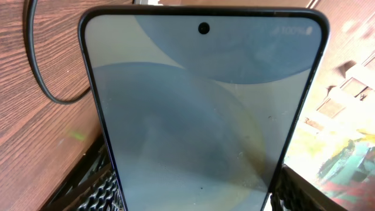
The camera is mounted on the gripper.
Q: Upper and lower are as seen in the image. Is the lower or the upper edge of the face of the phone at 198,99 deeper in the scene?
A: lower
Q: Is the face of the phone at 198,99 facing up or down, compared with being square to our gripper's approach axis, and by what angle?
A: 2 degrees down
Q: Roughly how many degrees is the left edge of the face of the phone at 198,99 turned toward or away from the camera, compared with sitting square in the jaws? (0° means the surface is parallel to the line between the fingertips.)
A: 1 degree away
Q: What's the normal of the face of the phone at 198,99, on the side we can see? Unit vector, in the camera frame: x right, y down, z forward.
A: x=-0.03, y=0.47, z=-0.88
